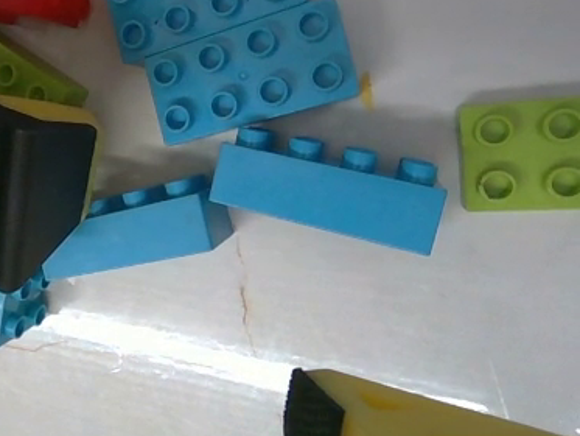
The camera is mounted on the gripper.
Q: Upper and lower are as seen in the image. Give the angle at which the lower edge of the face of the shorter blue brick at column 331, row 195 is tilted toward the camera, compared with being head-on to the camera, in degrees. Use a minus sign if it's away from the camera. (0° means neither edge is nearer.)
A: -7
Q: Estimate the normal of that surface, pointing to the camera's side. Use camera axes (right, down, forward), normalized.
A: (-0.13, 0.15, -0.98)
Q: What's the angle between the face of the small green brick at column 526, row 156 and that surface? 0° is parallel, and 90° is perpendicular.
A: 3°
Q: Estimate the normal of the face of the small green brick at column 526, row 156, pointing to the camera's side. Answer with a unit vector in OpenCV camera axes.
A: (-0.10, 0.12, -0.99)
